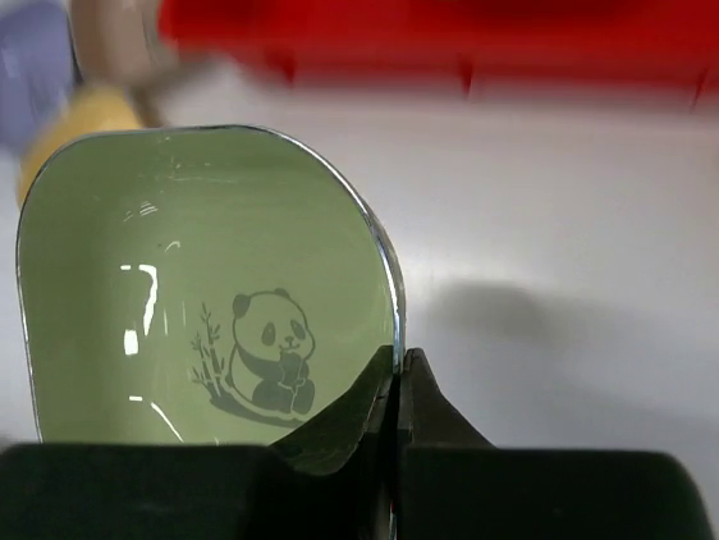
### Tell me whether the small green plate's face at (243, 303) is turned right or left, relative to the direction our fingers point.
Left.

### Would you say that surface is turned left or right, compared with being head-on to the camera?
Left.

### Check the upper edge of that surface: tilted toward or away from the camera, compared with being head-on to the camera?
Toward the camera.

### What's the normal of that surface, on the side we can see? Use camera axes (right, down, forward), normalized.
x=-0.35, y=0.10, z=-0.93

